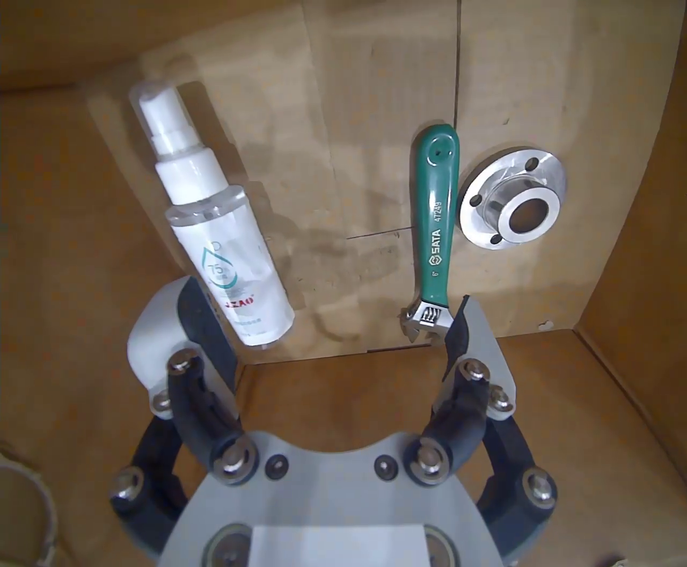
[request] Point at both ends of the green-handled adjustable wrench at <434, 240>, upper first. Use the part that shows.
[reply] <439, 124> and <428, 343>
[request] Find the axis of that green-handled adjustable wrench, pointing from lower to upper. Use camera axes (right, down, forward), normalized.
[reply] x=-0.15, y=-0.79, z=-0.59
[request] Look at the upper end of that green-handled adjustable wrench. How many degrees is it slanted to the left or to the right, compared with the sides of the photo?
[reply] 3° right.
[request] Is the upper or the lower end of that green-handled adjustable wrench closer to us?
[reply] Upper.
